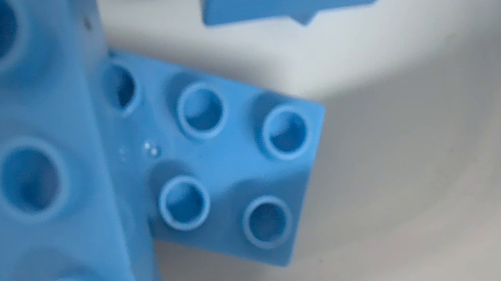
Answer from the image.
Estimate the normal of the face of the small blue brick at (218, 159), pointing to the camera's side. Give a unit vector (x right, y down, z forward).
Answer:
[0.22, -0.15, -0.96]
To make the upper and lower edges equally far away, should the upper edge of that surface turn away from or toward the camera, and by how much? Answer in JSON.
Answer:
{"turn": "toward", "degrees": 6}
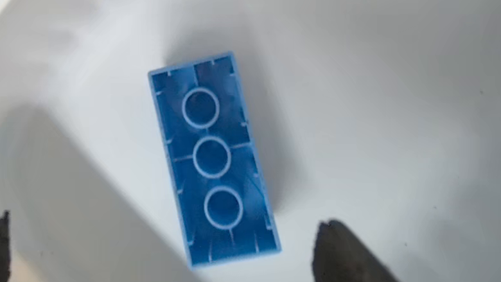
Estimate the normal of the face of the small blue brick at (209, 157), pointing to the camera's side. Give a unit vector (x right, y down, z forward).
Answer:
[0.05, 0.21, -0.98]
